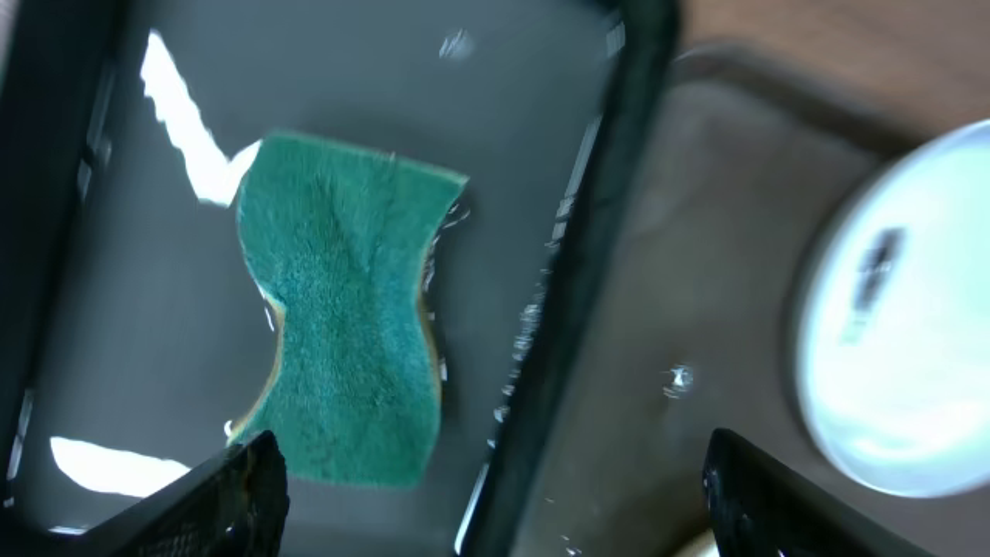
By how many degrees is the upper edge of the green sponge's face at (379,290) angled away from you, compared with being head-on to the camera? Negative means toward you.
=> -6
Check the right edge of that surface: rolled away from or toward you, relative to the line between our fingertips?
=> Away
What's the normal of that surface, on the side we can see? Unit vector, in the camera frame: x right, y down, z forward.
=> x=0.33, y=0.08, z=-0.94
